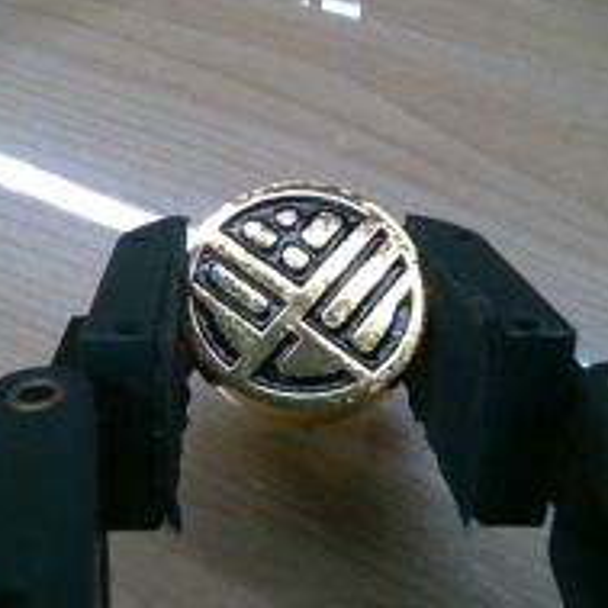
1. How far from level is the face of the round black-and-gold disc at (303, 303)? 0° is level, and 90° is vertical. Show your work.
Normal (right, down, forward): [0.00, -0.34, -0.94]
Up: [0.05, -0.45, -0.89]
Result: 7°.
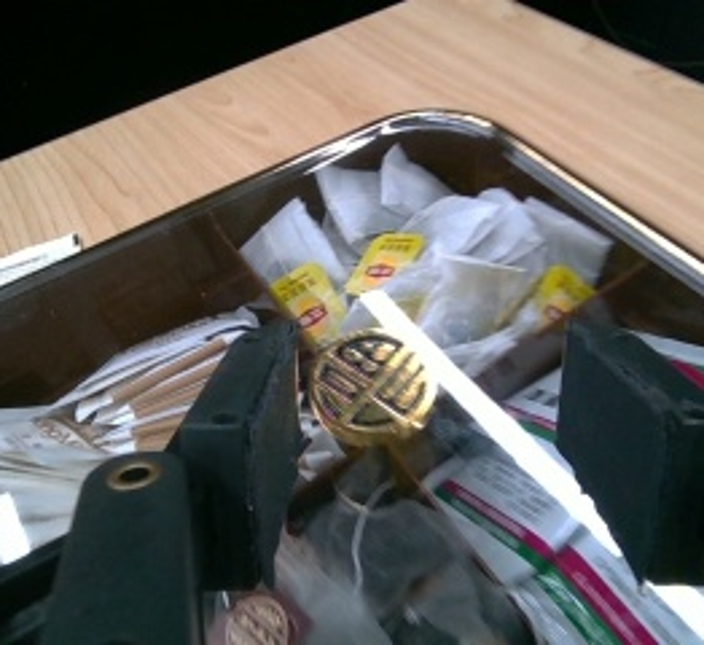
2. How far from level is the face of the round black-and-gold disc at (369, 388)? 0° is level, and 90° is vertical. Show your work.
Normal (right, down, forward): [-0.09, -0.55, -0.83]
Up: [-0.09, -0.63, -0.77]
Result: 6°.
